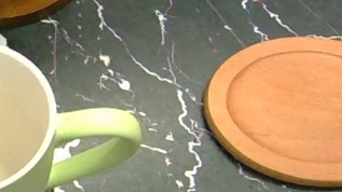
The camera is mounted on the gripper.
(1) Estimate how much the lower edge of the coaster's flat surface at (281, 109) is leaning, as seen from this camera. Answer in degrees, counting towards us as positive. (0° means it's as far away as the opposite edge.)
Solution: 31
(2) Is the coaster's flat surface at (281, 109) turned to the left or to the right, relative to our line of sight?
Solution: Right.
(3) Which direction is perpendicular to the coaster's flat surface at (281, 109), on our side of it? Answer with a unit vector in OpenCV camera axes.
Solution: x=0.18, y=-0.52, z=-0.83
